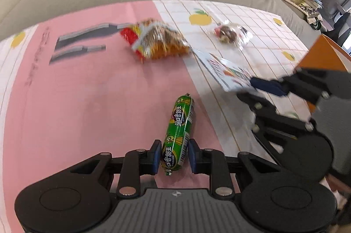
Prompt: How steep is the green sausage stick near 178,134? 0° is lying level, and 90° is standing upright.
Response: 1 degree.

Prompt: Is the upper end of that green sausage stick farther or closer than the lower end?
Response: Farther.

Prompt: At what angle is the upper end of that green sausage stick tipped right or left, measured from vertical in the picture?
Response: Right by 13 degrees.

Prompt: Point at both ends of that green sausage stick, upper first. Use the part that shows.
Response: 187,93 and 168,175

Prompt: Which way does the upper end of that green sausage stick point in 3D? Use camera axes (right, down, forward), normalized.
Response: [0.21, -0.87, 0.44]

